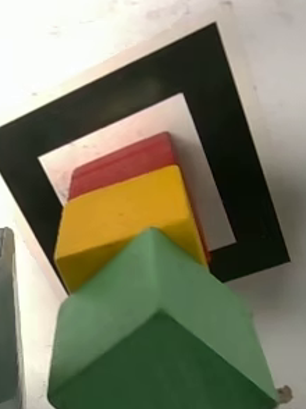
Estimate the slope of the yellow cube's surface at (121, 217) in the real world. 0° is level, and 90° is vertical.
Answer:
89°.
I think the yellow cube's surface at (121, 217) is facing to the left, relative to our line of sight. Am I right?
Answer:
Yes.
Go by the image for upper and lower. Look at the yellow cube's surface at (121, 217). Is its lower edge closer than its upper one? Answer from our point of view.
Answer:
Yes.
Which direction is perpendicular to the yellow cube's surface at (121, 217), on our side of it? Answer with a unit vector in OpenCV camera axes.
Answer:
(-0.29, -0.85, -0.43)
